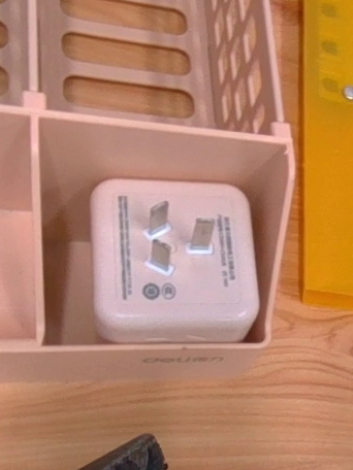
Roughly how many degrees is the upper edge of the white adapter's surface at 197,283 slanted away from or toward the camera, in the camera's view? Away by 19 deg.
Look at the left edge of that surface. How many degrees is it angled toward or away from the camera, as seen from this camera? Toward by 7 deg.
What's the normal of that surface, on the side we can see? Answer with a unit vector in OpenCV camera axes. x=0.09, y=-0.39, z=-0.92
